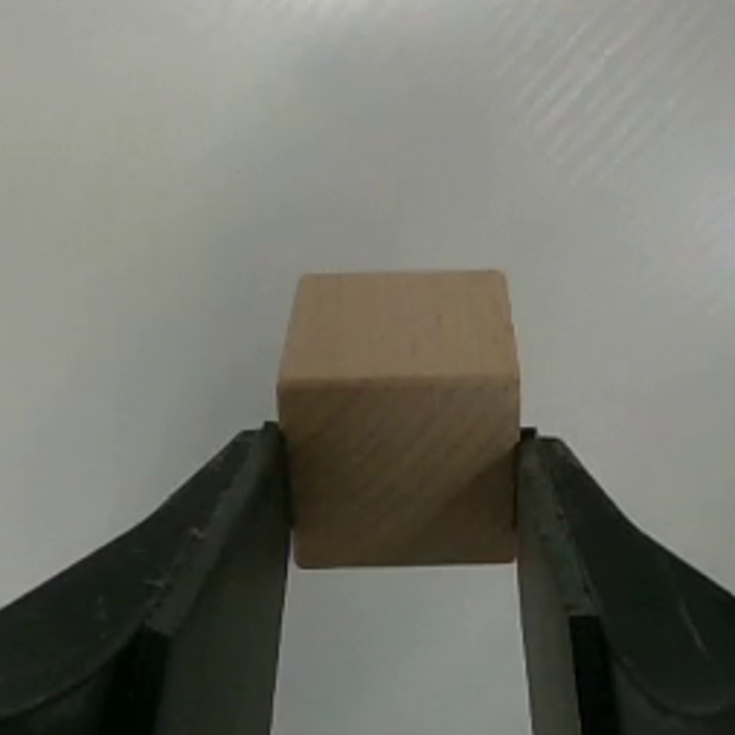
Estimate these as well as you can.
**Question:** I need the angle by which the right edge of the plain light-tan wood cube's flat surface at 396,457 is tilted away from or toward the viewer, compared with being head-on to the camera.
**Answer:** 7 deg toward the viewer

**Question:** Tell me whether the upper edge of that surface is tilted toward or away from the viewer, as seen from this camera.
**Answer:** Toward the viewer

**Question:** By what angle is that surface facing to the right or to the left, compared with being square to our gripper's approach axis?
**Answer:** 4 deg to the left

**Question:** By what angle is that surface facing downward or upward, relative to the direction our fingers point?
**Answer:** 27 deg upward

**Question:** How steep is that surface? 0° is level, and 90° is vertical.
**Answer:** 12 deg

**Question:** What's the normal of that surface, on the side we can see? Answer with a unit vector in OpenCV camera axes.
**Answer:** [-0.13, 0.43, -0.89]

